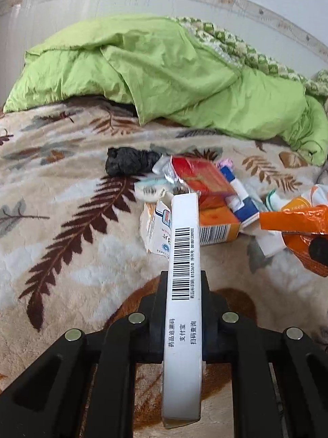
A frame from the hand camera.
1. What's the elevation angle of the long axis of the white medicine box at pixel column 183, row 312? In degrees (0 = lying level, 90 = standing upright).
8 degrees.
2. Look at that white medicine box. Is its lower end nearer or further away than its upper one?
Nearer.
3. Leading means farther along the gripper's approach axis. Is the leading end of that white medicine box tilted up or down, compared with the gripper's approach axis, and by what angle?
36 degrees up.
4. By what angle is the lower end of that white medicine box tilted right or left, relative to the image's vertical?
1 degree left.
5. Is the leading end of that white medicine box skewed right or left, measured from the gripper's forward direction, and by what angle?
2 degrees right.
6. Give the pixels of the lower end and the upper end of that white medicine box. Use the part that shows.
column 180, row 428 and column 186, row 192
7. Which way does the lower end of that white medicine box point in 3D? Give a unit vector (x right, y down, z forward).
(-0.08, 0.77, -0.63)
